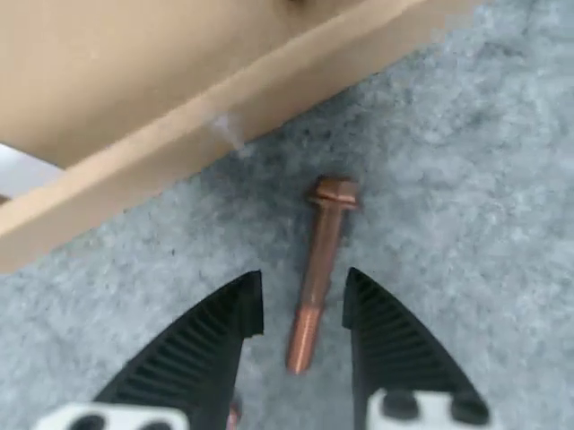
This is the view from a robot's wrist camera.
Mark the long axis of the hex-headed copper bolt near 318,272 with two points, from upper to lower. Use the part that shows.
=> 338,176 and 297,374
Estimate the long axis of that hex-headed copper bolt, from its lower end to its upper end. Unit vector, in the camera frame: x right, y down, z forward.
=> x=0.18, y=-0.97, z=-0.17
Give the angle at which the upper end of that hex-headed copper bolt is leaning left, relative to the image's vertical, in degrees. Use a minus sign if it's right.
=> -12
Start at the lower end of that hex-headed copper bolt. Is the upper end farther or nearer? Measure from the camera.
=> nearer
